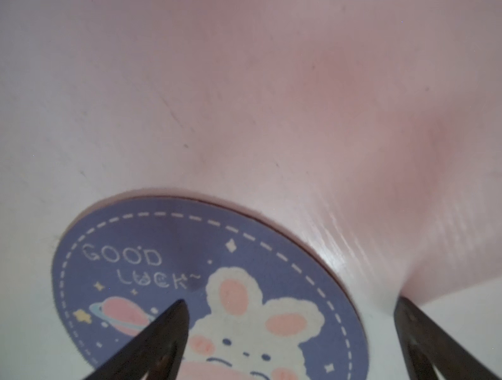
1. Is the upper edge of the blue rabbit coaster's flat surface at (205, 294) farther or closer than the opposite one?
closer
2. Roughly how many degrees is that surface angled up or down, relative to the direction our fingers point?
up by 4 degrees
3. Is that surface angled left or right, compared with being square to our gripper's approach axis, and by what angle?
left by 7 degrees
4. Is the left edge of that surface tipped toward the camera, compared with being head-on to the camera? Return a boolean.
false
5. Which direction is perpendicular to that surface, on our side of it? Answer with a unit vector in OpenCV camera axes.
x=-0.31, y=0.38, z=-0.87
